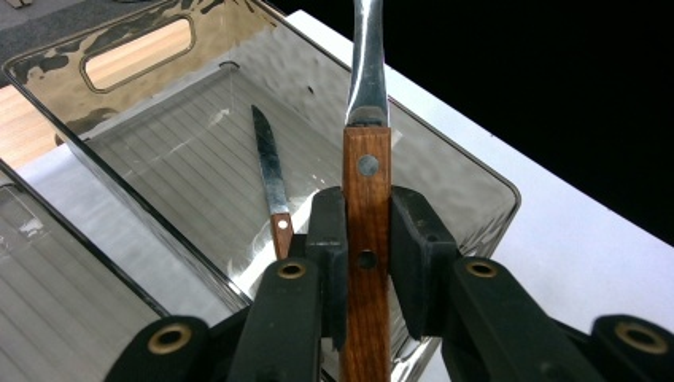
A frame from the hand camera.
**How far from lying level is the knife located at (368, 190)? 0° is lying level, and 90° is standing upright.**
33°

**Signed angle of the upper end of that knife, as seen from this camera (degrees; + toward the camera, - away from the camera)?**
3

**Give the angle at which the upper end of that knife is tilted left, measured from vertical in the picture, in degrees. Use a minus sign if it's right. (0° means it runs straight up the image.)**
0

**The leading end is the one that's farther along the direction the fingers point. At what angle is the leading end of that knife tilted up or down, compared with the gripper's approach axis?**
up by 74°

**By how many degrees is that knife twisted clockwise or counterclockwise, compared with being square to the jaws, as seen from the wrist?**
0°

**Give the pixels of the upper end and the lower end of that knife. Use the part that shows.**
(368, 0) and (367, 380)

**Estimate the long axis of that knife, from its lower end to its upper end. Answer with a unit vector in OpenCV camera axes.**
x=0.00, y=-1.00, z=-0.05

